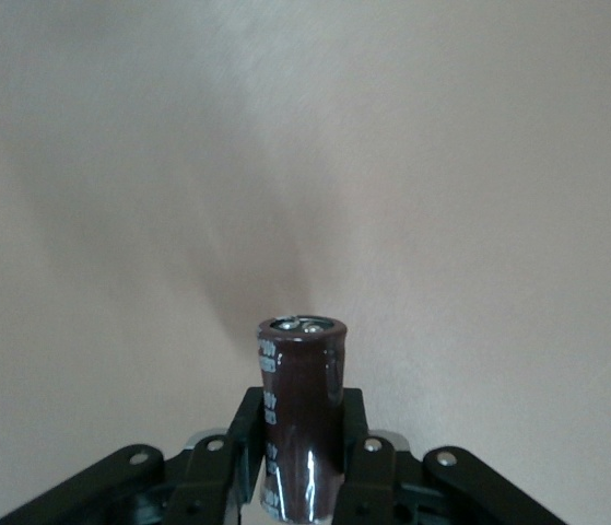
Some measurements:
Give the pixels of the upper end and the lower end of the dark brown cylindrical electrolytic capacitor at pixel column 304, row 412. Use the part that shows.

column 302, row 316 and column 306, row 522

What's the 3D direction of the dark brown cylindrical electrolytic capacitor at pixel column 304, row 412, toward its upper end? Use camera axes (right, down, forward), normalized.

(-0.02, -0.99, -0.11)

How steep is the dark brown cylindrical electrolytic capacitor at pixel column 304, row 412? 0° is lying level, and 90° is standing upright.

2°

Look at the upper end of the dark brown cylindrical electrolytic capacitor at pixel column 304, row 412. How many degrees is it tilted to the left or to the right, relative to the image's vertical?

1° left

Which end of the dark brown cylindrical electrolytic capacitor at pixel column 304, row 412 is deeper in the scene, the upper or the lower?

lower

